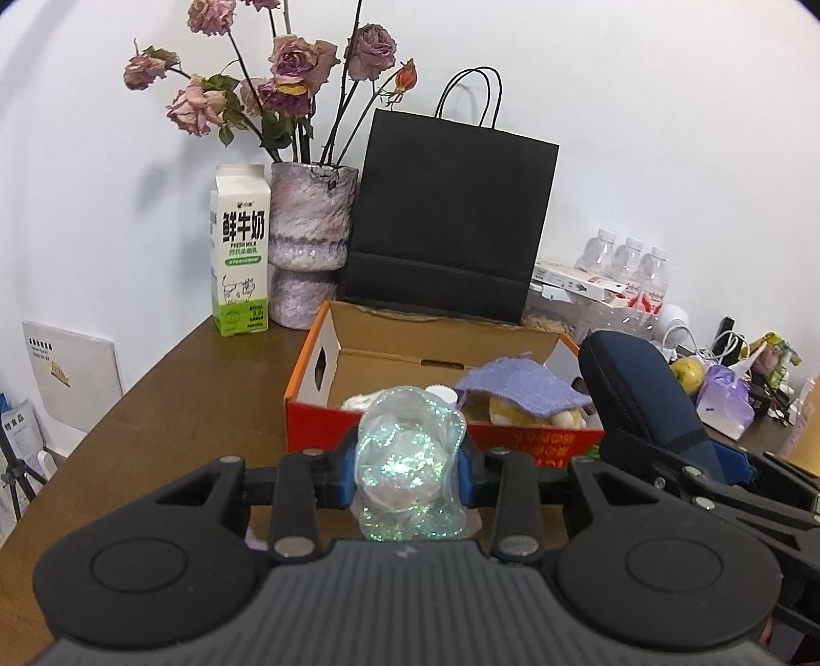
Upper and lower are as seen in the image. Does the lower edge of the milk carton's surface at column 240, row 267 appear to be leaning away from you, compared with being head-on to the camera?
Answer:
yes
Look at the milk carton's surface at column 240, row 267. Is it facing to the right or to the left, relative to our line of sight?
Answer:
right
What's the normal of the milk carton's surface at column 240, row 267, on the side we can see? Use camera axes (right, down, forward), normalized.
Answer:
x=0.59, y=0.39, z=-0.71
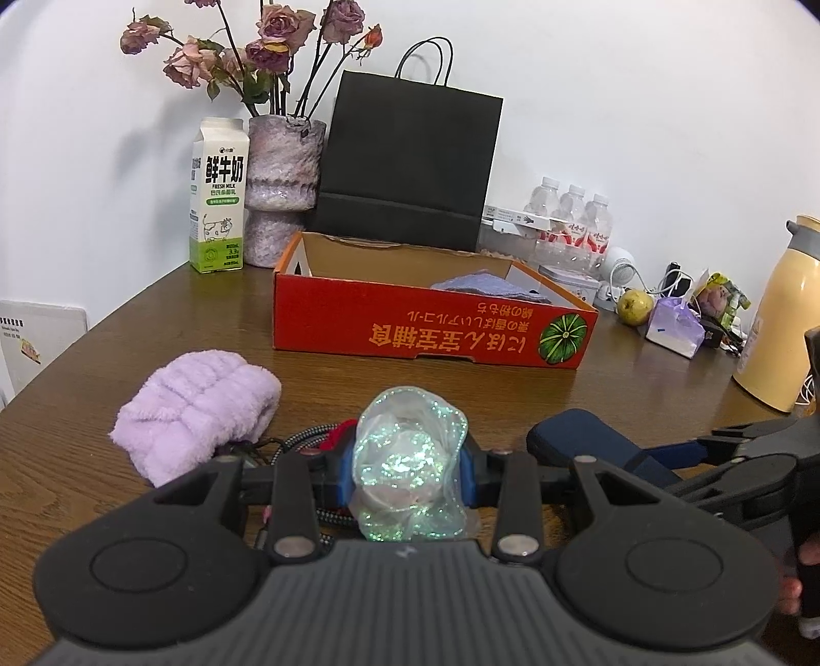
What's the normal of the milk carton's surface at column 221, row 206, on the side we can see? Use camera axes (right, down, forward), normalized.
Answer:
x=0.69, y=0.37, z=-0.63
